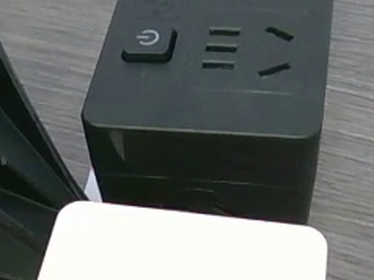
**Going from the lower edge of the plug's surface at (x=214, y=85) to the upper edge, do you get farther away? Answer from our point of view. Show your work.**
Normal (right, down, forward): (-0.11, -0.70, -0.71)
Result: yes

